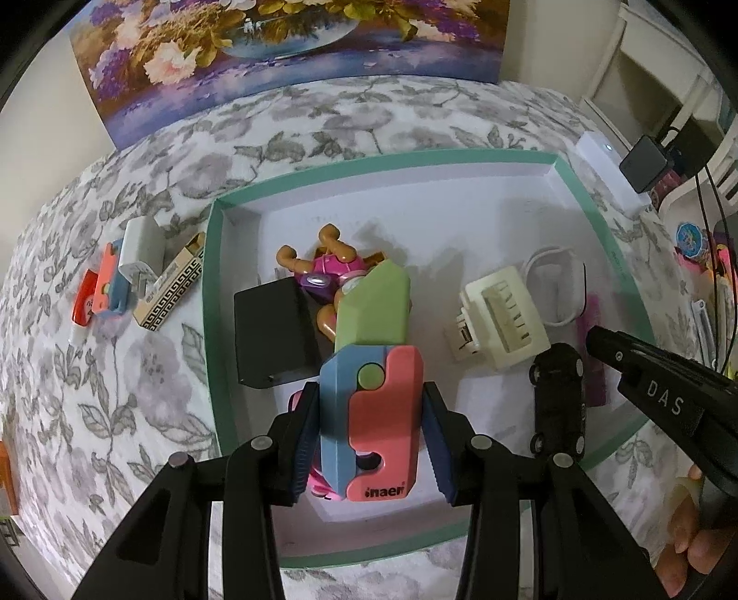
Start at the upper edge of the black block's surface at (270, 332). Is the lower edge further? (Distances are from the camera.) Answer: Nope.
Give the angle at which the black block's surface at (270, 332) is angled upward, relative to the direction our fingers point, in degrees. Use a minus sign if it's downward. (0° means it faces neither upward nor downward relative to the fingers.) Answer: 36
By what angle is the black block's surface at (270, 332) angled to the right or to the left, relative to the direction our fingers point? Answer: Left by 4°.
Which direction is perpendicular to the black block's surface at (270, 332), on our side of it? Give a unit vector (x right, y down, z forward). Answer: (-0.04, -0.41, -0.91)
